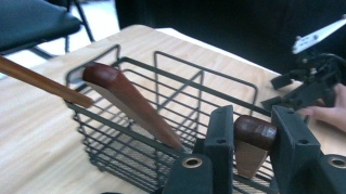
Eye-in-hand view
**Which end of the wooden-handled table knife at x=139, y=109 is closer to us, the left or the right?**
The left end.

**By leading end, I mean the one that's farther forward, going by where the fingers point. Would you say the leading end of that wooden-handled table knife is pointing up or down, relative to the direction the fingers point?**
Down.

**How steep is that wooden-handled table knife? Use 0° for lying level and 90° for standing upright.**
62°.

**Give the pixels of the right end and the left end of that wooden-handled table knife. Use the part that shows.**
x=182, y=149 and x=90, y=64

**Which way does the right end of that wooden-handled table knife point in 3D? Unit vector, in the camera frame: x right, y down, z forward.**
(0.32, 0.47, 0.82)

